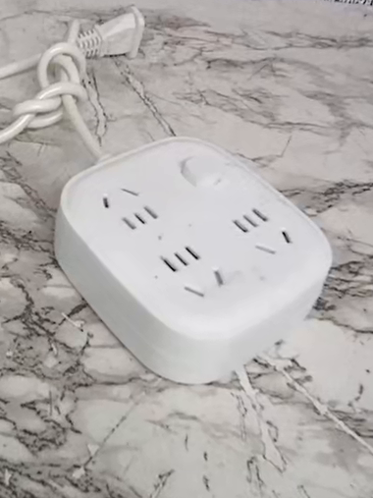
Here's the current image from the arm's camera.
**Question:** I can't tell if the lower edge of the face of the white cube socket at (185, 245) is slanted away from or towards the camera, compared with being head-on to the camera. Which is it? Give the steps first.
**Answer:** Normal (right, down, forward): x=0.24, y=-0.69, z=-0.68
Result: Towards.

